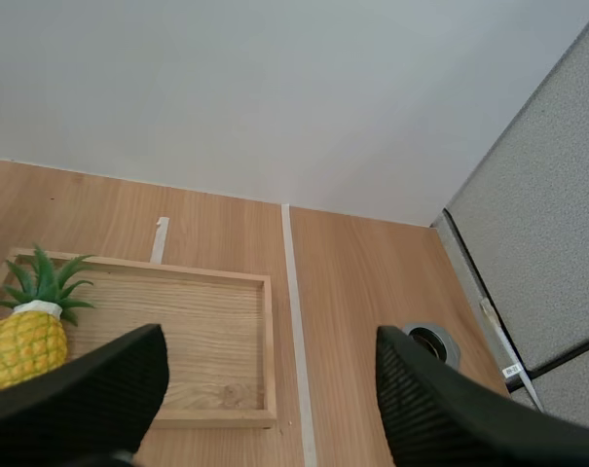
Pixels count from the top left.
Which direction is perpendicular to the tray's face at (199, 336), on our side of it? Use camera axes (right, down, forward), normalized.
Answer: (0.27, -0.65, -0.71)
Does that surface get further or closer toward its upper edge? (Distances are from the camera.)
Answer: further
